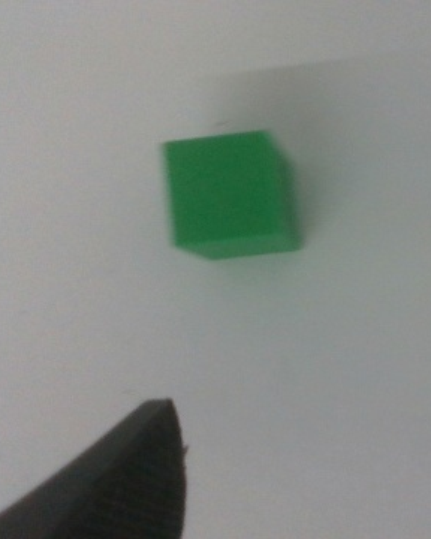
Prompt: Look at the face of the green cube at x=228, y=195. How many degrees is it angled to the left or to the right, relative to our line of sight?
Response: Left by 15°

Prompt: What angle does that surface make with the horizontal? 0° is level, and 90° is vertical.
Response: 6°

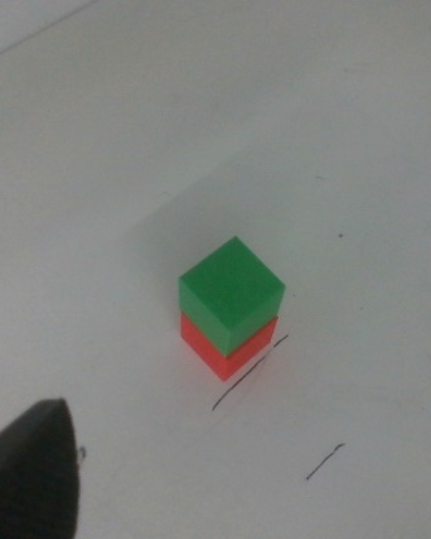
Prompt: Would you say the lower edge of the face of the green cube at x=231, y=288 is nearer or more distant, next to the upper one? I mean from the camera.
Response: Nearer

